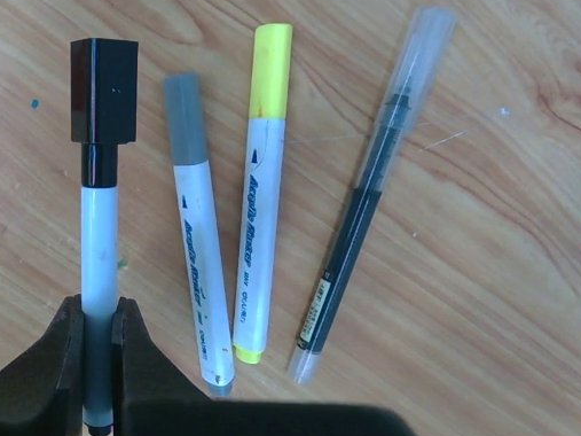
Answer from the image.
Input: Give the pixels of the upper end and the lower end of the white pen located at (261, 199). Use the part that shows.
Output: (273, 24) and (249, 363)
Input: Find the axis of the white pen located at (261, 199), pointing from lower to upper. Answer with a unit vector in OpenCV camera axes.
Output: [0.07, -0.98, -0.18]
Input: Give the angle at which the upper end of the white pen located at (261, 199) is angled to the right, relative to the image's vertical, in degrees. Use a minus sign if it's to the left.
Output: 4
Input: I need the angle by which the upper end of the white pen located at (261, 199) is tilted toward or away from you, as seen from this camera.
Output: Toward by 10°.
